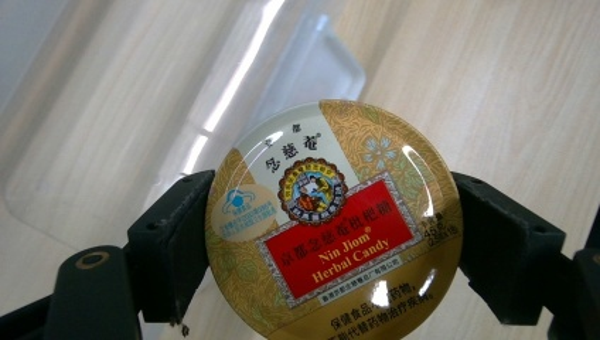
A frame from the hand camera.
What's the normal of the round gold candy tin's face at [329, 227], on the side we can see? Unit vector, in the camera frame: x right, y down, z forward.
[-0.03, -0.02, -1.00]
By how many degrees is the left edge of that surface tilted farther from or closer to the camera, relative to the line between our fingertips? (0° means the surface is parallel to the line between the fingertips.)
1° farther
